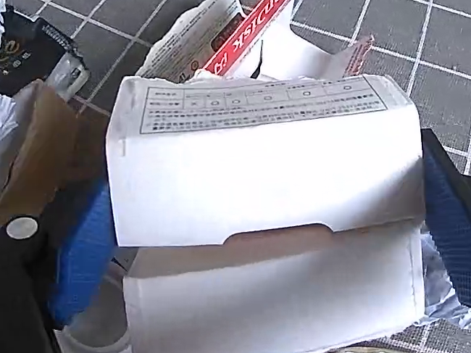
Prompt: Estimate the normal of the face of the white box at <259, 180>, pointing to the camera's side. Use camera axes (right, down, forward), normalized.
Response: x=0.05, y=0.17, z=-0.98

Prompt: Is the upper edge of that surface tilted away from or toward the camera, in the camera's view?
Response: toward the camera

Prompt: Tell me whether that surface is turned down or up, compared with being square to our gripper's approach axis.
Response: up

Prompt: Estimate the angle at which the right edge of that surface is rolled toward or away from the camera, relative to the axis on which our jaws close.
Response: 8 degrees away from the camera

